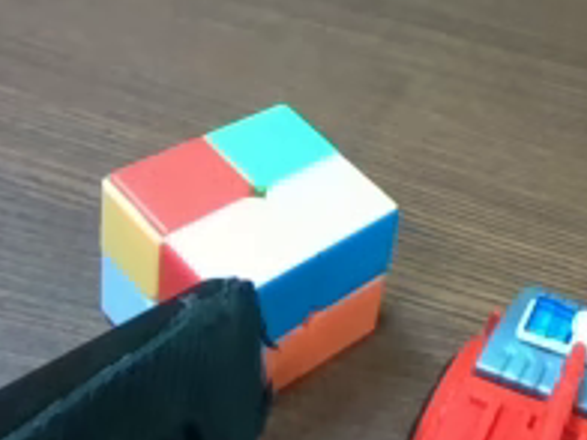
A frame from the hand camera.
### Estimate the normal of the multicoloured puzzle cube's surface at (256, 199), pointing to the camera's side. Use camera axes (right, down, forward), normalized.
[0.10, -0.68, -0.73]

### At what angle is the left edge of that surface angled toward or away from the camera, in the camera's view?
Toward the camera by 6°

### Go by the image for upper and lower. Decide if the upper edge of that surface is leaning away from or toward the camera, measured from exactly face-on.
Away from the camera

